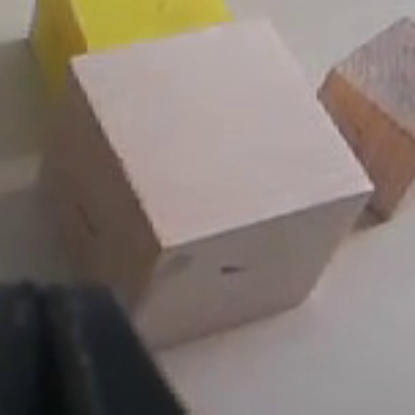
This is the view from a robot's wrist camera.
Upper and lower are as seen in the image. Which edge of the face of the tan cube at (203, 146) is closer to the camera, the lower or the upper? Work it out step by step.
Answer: Normal (right, down, forward): x=0.24, y=-0.54, z=-0.80
Result: lower
